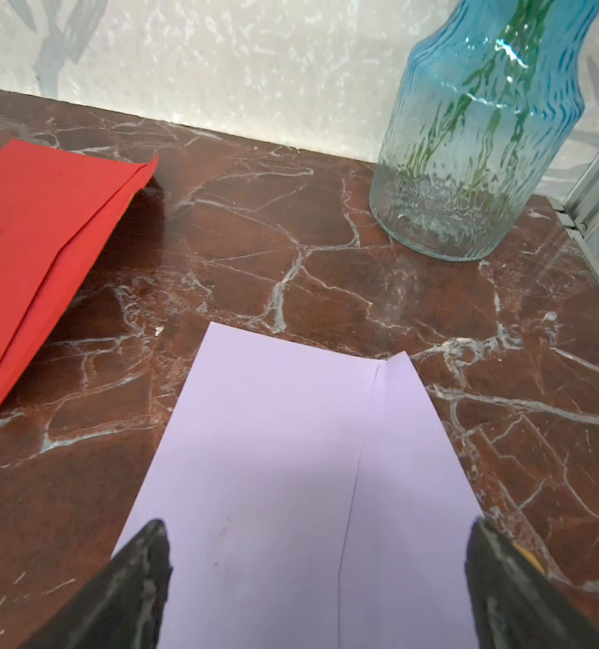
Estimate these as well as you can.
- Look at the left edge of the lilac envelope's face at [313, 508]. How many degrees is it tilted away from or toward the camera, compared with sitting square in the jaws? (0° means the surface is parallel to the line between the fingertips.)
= 9° toward
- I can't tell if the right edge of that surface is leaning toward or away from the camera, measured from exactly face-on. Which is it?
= Away
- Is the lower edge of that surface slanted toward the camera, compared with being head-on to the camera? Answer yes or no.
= Yes
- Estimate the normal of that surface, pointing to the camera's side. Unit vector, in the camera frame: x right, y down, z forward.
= (0.13, -0.63, -0.76)
